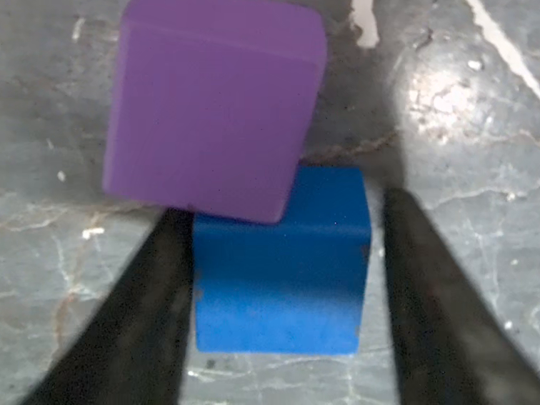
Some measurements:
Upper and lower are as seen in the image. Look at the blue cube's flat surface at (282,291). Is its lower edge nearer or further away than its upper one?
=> further away
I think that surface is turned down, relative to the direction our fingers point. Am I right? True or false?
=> false
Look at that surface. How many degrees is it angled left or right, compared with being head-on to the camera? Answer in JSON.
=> {"direction": "left", "degrees": 1}
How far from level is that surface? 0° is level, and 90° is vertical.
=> 3°
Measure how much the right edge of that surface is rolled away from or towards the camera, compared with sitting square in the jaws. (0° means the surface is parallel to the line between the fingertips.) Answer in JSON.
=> {"direction": "towards", "degrees": 1}
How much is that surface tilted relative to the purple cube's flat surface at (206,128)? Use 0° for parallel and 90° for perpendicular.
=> 3°
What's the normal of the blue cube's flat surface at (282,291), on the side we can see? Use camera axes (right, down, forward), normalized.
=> (-0.04, 0.69, -0.72)
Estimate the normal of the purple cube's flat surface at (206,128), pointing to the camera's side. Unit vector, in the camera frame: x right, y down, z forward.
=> (-0.03, 0.73, -0.69)
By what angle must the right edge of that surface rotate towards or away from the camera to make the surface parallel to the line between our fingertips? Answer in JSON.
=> {"turn": "away", "degrees": 1}
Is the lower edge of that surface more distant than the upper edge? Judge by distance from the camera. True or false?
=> true
